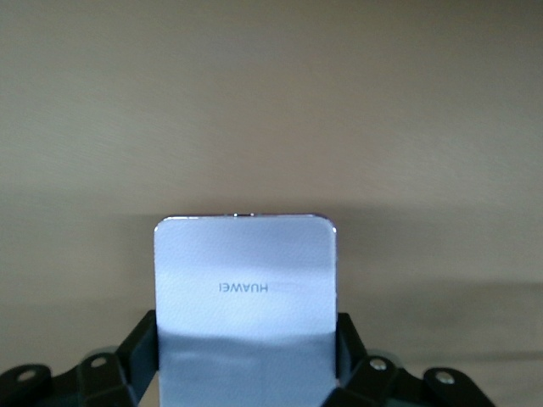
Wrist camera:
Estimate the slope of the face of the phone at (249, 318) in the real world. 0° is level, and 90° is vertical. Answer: 7°
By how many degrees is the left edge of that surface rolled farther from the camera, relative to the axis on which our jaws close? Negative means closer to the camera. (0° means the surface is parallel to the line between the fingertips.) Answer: 1
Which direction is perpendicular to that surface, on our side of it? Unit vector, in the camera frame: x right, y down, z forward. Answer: [-0.02, 0.01, -1.00]
